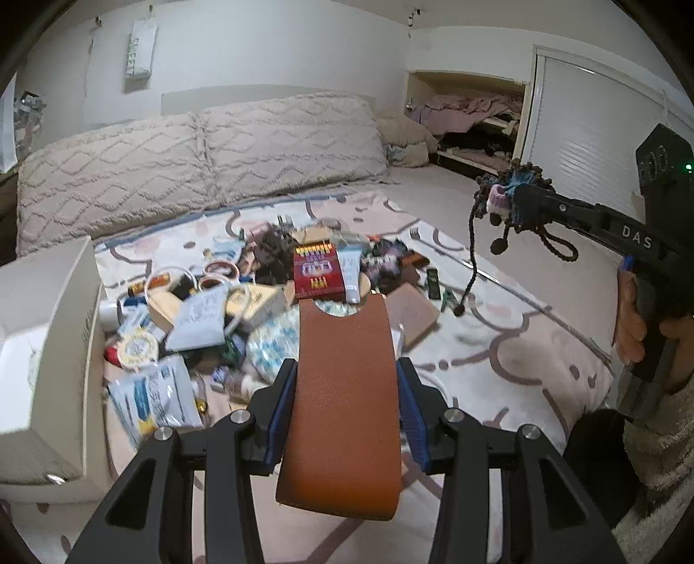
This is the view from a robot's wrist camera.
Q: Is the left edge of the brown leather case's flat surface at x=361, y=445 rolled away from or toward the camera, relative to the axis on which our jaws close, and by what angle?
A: Toward by 2°.
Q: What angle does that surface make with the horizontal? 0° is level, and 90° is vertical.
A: 9°.
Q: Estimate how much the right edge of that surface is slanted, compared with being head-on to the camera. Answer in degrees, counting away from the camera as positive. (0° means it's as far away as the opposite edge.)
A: 6
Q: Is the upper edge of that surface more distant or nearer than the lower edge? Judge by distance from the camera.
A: More distant.
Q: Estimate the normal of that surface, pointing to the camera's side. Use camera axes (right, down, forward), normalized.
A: [0.06, -0.72, -0.69]
